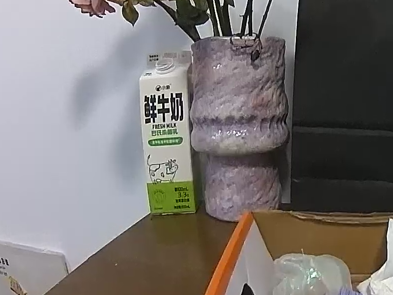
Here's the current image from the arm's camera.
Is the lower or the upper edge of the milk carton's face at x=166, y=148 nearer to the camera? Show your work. Normal (right, down, forward): (-0.20, 0.16, -0.97)
Result: Upper
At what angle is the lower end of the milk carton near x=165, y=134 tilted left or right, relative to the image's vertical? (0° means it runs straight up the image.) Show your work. Ends: lower x=174, y=215; upper x=162, y=52
Result: Right by 4°
